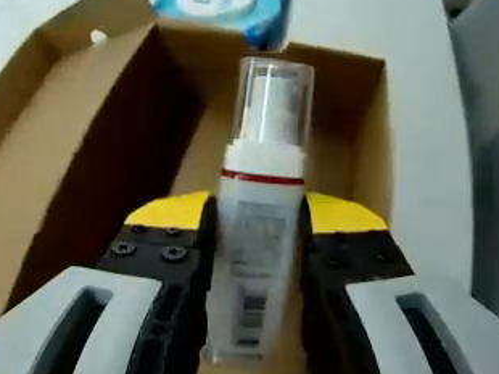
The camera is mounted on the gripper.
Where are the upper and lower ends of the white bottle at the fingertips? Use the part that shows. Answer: (273, 59) and (242, 366)
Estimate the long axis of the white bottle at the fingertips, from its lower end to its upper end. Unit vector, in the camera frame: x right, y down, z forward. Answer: (0.10, -0.99, -0.13)
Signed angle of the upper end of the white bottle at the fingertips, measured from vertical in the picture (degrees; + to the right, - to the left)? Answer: 6
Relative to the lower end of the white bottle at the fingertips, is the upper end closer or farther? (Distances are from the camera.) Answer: Closer.
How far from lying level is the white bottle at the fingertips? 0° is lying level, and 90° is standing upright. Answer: 27 degrees.
